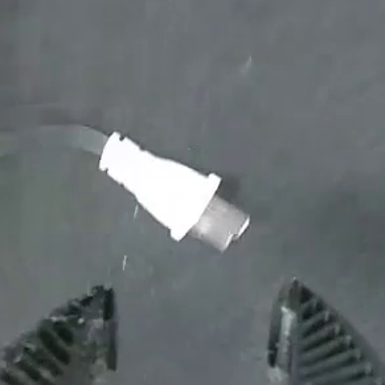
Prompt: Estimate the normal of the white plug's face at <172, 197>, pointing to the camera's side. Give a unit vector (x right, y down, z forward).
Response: (0.03, 0.39, -0.92)

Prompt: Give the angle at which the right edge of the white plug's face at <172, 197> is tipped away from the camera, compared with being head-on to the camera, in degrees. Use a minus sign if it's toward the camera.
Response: 0

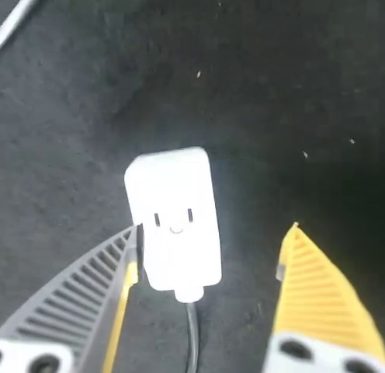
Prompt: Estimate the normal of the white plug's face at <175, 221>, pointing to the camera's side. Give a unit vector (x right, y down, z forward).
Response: (0.00, 0.35, -0.94)

